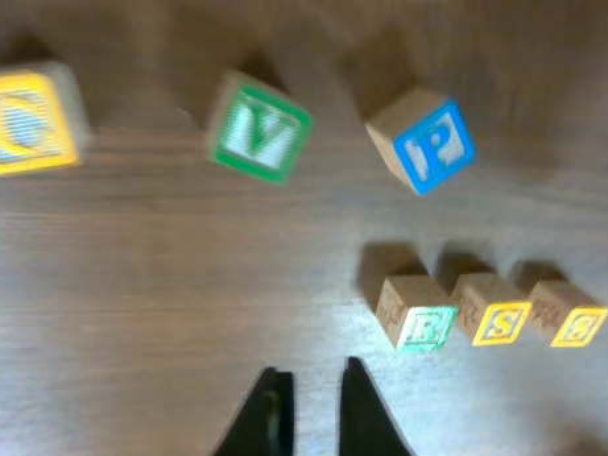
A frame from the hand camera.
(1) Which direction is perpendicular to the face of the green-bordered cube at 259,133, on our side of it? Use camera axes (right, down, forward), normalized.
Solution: (0.23, 0.46, -0.86)
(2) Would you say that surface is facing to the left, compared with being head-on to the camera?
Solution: No
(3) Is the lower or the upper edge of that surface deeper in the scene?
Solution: The lower edge
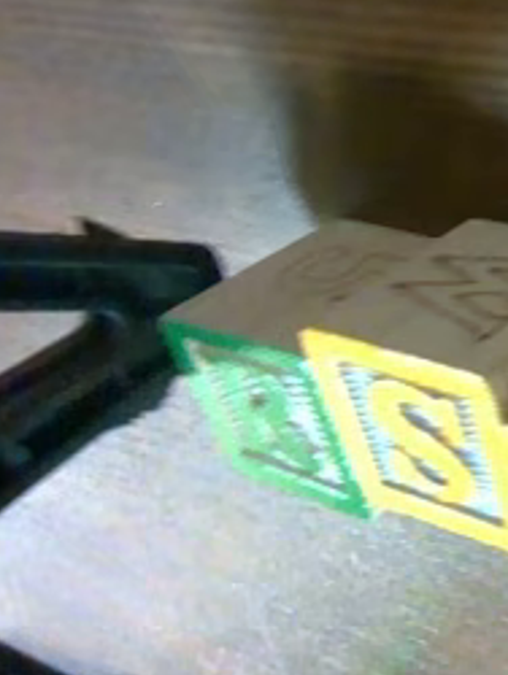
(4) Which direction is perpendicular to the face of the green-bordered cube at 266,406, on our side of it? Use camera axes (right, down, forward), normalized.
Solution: (-0.75, 0.50, -0.44)
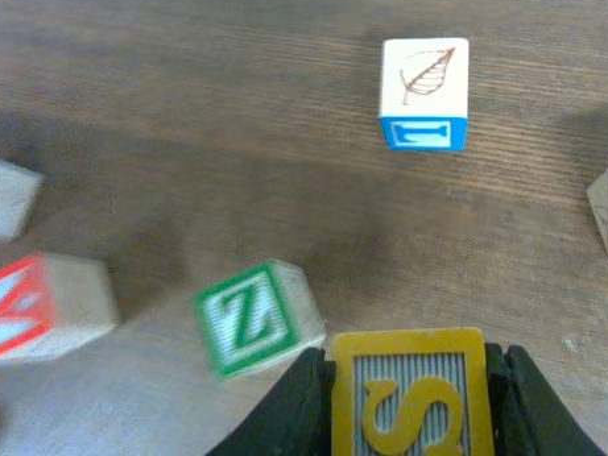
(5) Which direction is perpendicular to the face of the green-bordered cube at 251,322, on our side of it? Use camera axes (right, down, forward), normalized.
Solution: (-0.32, -0.21, -0.92)
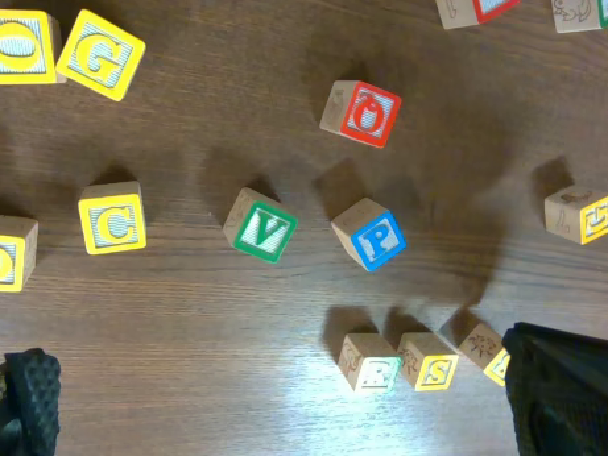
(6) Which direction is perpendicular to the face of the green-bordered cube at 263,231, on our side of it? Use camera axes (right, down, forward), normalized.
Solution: (0.32, 0.32, -0.89)
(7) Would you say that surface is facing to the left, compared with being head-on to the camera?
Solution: No
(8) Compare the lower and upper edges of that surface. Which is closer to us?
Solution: The upper edge
